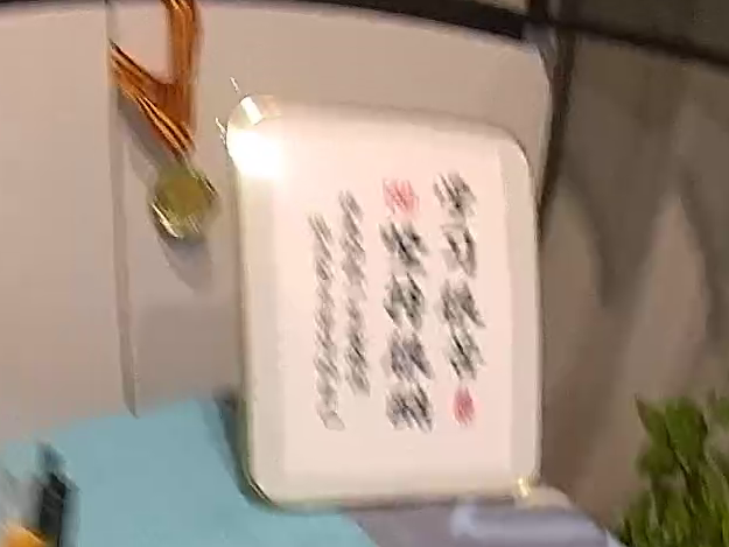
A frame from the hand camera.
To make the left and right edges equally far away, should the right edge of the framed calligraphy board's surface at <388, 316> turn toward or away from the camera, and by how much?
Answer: turn it 20° toward the camera
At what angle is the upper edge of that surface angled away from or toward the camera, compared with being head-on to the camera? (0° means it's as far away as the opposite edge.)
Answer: 4° away
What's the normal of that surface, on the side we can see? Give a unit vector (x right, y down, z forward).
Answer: x=0.32, y=-0.12, z=-0.94
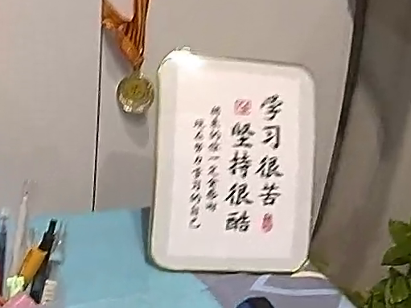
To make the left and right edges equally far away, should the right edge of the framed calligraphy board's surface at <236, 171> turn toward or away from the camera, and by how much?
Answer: turn it 16° toward the camera
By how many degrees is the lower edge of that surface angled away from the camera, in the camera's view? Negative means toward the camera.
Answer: -2
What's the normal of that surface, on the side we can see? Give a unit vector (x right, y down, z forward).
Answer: x=0.22, y=-0.06, z=-0.97
